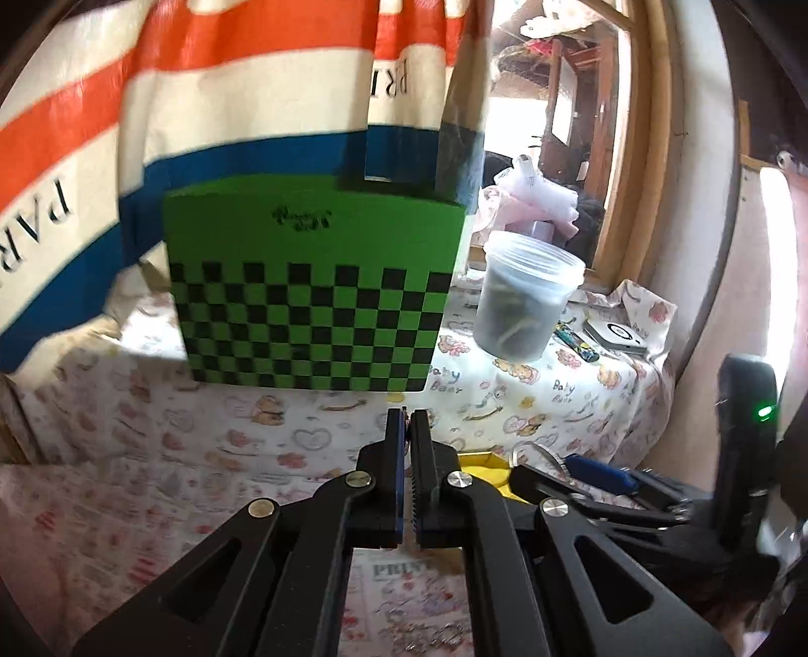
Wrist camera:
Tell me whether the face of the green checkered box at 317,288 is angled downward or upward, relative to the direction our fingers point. down
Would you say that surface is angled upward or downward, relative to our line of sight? down
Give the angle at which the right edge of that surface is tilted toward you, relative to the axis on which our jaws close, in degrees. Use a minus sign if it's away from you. -9
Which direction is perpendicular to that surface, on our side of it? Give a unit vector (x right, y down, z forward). (0.16, 0.53, -0.83)
